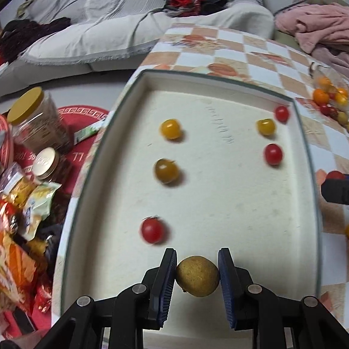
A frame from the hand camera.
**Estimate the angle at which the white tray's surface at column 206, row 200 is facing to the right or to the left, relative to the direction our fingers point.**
right by 6 degrees

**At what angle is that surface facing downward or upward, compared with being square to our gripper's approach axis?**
up by 34 degrees

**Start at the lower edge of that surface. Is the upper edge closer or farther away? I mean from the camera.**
farther away

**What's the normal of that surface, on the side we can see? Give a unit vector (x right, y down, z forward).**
(-0.01, -0.47, -0.88)

